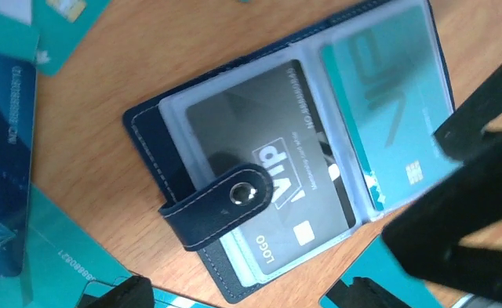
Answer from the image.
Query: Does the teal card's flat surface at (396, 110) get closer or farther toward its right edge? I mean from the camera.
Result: farther
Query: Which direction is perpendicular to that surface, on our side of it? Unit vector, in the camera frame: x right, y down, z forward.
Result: x=0.22, y=0.10, z=-0.97
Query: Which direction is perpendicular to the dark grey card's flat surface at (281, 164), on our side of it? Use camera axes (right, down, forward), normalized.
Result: x=0.27, y=0.11, z=-0.96
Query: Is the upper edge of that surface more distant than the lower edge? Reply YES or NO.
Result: NO
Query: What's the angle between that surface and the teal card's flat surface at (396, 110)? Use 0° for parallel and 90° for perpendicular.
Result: 3 degrees
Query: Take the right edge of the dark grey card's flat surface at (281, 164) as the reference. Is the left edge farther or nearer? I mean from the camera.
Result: nearer
